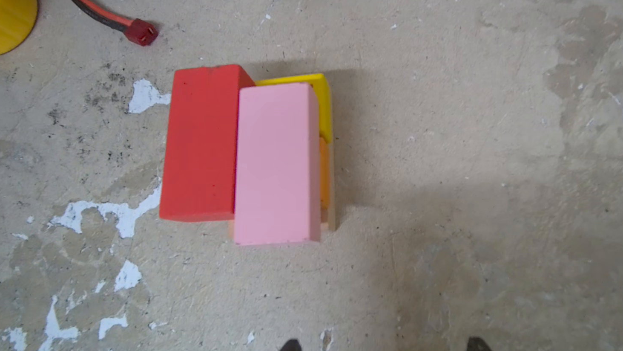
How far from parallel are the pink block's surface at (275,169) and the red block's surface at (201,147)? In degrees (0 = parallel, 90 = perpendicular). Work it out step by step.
Normal (right, down, forward): (-0.29, -0.23, -0.93)
Other normal: (-0.32, -0.25, -0.91)
Result: 3 degrees.
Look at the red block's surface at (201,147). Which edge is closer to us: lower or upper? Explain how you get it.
Normal (right, down, forward): (-0.32, -0.25, -0.91)
Result: Lower.
